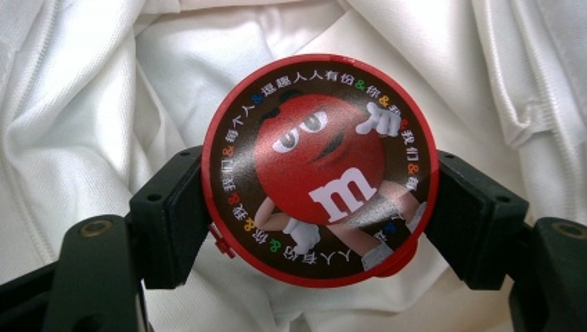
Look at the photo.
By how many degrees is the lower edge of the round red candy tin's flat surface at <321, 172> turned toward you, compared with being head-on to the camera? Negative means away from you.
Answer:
3
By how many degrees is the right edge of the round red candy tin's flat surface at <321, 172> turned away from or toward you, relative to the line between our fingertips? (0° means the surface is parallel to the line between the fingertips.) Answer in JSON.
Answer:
{"direction": "none", "degrees": 0}
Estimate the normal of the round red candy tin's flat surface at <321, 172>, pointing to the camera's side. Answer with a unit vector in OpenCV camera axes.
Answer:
(0.00, -0.08, -1.00)
